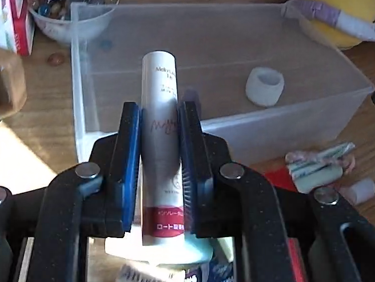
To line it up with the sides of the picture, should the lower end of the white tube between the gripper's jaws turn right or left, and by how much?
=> turn it 1 deg left
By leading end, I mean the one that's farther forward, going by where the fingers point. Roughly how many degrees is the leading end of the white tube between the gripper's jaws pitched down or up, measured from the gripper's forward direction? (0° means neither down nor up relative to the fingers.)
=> 38 deg up
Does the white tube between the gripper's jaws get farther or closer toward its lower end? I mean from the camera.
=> closer
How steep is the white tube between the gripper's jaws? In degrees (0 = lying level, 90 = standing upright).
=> 19 deg
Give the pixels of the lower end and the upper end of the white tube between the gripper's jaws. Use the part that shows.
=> (163,243) and (159,51)
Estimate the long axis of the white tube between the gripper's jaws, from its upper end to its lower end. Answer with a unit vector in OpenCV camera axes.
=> (0.06, 0.95, -0.30)
